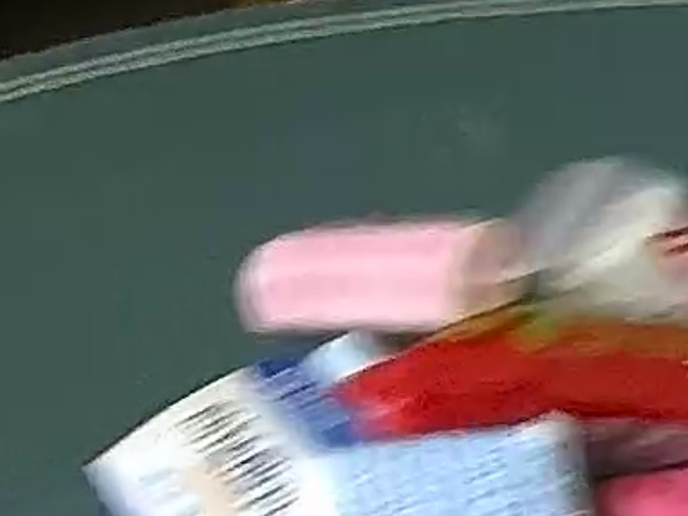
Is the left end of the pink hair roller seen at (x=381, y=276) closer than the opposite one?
nope
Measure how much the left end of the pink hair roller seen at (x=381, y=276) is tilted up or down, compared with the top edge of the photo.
down by 6°
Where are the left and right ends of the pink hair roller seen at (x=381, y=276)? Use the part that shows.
(x=236, y=294) and (x=526, y=263)
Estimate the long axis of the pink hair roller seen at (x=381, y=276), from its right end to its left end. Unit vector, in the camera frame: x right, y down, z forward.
x=-0.74, y=0.08, z=0.67
